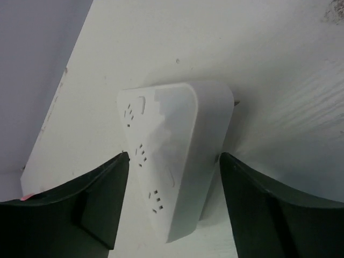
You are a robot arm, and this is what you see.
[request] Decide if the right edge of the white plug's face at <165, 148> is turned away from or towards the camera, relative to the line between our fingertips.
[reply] towards
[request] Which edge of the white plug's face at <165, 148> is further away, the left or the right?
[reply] left
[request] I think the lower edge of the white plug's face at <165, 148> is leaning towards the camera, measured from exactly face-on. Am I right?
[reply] no
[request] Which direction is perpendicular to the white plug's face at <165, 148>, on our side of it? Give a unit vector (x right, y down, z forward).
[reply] (-0.80, 0.07, -0.60)
